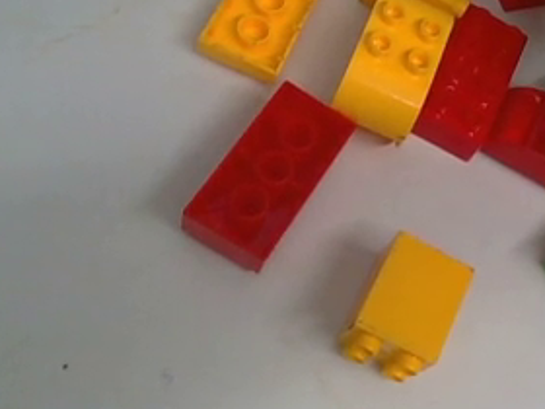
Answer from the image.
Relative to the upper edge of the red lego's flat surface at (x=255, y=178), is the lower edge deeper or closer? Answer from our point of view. closer
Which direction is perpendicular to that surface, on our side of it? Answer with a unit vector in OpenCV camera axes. (0.18, -0.25, -0.95)
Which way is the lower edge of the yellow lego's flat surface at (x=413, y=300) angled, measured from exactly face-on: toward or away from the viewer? toward
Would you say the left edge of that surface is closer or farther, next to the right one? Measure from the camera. closer
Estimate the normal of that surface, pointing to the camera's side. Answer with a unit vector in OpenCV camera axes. (0.09, -0.32, -0.94)
